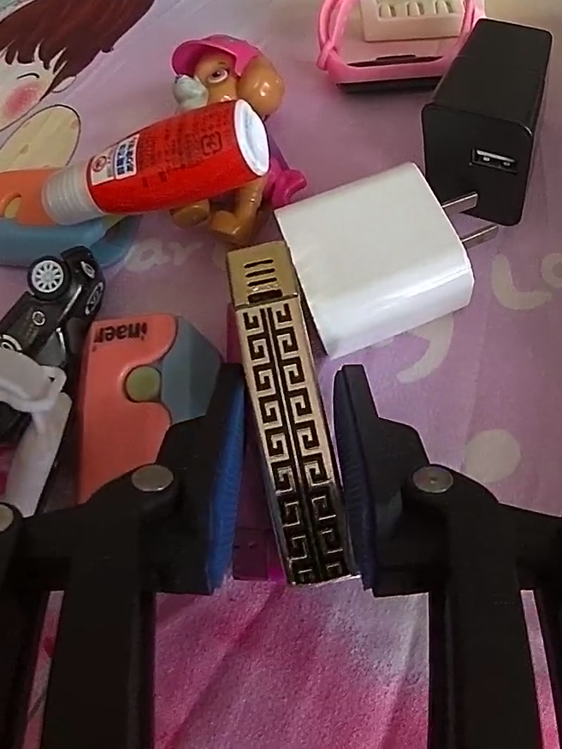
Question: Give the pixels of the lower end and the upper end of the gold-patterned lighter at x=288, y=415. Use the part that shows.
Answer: x=323, y=582 and x=255, y=245

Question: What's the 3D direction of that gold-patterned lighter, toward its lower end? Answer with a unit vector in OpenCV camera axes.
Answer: x=0.18, y=0.95, z=-0.26

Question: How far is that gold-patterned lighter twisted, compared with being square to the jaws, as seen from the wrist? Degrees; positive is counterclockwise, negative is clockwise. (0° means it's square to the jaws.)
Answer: 15

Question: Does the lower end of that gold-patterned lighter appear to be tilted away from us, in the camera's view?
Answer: no

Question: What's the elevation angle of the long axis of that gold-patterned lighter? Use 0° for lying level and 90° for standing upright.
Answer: 5°

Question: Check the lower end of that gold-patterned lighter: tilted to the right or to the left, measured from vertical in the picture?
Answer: to the right

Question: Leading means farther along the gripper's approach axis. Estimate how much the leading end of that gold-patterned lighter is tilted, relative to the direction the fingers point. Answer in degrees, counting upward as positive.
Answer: 45

